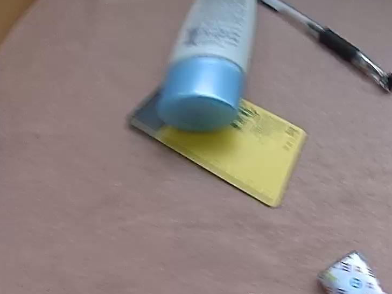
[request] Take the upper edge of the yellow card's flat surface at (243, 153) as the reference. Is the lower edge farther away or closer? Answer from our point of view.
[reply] Closer.
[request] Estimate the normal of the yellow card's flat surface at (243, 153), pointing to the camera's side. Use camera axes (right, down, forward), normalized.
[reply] [-0.08, -0.53, -0.85]
